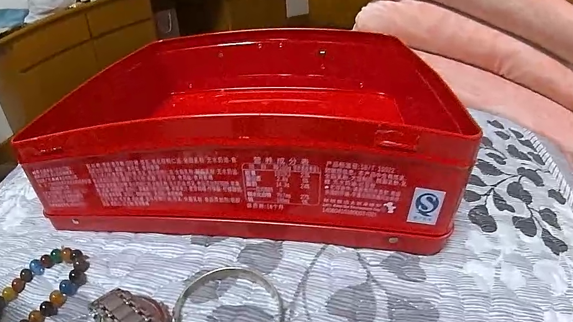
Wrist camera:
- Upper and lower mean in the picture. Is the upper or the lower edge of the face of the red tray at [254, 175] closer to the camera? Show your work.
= Normal (right, down, forward): (-0.10, 0.51, -0.85)
Result: the upper edge
